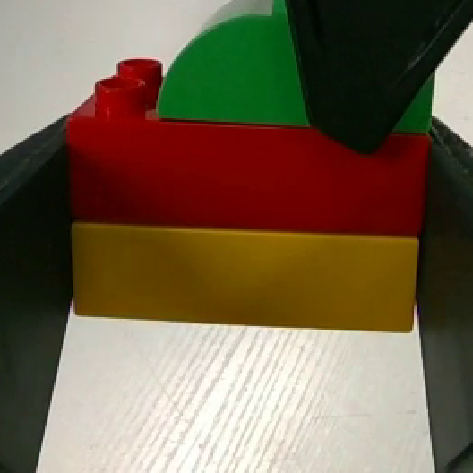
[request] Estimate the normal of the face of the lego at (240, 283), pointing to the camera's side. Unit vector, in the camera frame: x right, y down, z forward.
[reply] x=-0.12, y=0.42, z=-0.90
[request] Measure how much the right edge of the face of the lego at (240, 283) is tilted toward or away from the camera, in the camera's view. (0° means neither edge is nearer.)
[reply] Toward by 7 degrees.
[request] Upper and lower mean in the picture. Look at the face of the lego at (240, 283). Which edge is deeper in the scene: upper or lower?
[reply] Lower.
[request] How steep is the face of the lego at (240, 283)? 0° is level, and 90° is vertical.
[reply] 38 degrees.
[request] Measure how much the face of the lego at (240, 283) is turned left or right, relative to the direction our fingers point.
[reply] Left by 5 degrees.
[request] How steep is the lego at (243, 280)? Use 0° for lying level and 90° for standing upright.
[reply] 12 degrees.
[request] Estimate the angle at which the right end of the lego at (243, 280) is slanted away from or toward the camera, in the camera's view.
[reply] Toward by 6 degrees.
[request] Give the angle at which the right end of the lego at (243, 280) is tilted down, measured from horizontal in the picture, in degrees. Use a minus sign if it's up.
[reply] 3
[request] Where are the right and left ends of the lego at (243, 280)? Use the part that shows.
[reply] (418, 288) and (66, 270)
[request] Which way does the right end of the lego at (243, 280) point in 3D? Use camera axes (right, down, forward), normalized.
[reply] x=0.99, y=0.05, z=-0.11
